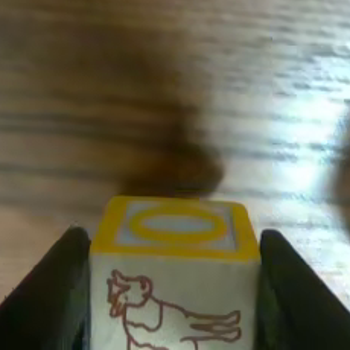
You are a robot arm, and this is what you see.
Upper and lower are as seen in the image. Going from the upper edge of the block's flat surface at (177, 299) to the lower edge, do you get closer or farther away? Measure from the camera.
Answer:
Farther away
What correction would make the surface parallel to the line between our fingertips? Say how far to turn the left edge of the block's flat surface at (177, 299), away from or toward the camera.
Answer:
Turn it 1° away from the camera
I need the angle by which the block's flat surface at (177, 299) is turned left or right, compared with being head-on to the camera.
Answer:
1° right
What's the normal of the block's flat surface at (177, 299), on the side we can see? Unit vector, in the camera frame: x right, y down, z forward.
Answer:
x=0.01, y=0.26, z=-0.96
